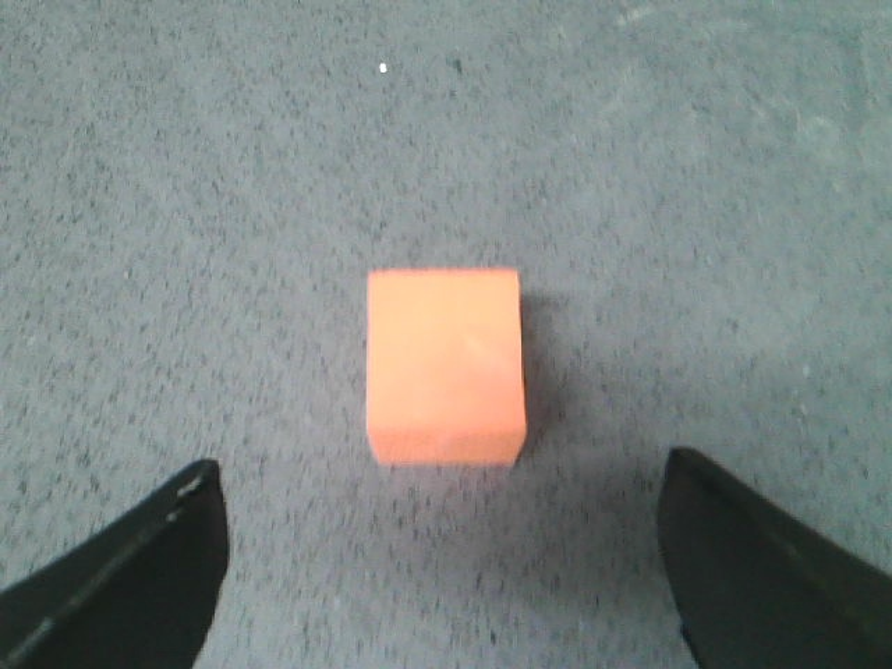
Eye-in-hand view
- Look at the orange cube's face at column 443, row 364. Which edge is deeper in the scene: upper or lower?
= upper
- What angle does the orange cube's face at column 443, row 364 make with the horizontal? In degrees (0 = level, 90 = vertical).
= 1°
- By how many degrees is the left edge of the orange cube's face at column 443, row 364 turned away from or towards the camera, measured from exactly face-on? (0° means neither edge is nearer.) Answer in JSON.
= {"direction": "towards", "degrees": 1}
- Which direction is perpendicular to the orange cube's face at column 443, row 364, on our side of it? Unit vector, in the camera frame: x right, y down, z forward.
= (0.02, -0.38, -0.93)
